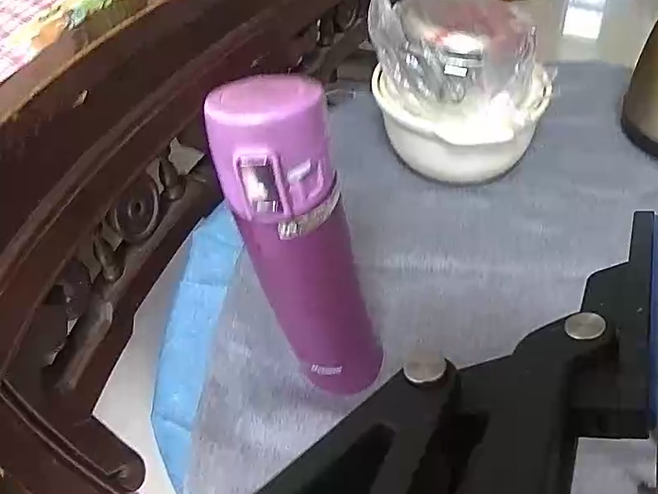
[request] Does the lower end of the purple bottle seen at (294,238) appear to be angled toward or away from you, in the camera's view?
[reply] away from me
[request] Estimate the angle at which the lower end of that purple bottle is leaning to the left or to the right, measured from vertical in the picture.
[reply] to the right by 18°
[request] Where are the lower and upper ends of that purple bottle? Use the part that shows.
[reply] (357,392) and (256,76)
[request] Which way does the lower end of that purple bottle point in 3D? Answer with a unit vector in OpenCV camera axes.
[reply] (0.16, 0.64, 0.75)
